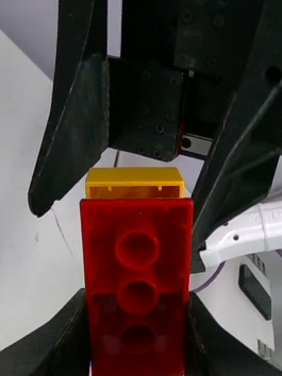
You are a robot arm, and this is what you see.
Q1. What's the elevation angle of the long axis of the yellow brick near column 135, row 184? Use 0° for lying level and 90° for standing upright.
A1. 57°

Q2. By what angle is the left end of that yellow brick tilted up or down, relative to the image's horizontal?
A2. 2° down

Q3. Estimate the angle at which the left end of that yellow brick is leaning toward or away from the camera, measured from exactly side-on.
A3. 9° away from the camera

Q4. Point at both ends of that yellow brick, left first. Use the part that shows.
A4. column 85, row 186 and column 184, row 183

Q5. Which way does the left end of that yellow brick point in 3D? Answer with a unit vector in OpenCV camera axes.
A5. x=-0.99, y=0.03, z=0.14

